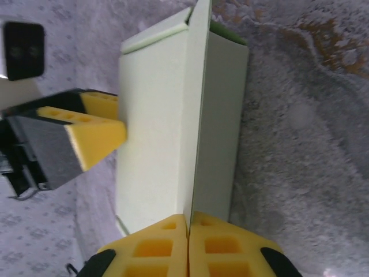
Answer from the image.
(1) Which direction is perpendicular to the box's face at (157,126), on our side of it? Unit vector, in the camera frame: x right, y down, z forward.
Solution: (-0.82, 0.03, -0.57)
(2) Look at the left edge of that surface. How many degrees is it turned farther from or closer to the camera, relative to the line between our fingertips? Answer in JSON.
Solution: {"direction": "farther", "degrees": 55}
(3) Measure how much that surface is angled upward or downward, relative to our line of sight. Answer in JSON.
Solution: {"direction": "none", "degrees": 0}
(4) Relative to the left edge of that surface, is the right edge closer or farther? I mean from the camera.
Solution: Closer.
